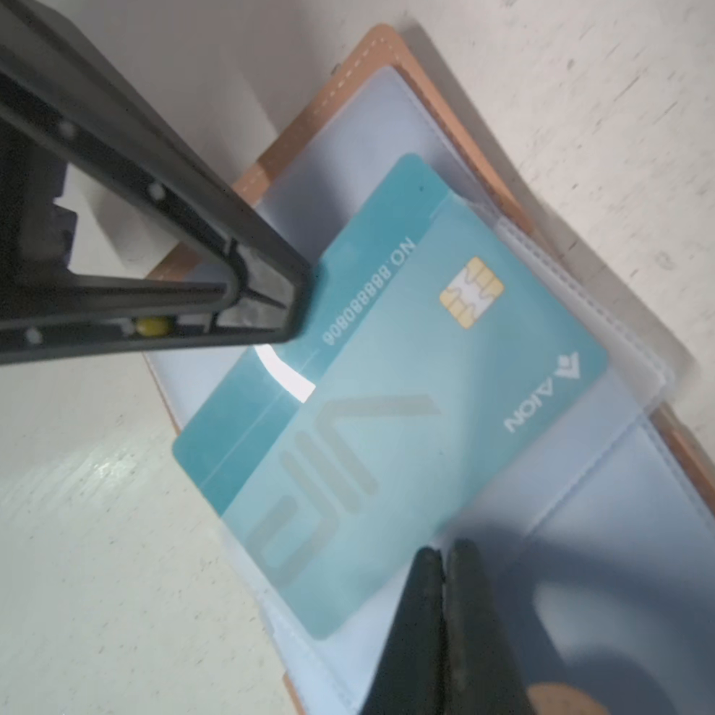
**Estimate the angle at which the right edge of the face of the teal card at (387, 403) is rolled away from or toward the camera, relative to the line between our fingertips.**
21 deg toward.

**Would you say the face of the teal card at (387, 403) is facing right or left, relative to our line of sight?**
Left.

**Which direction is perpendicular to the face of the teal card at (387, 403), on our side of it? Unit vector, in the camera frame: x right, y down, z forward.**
(-0.45, 0.05, -0.89)

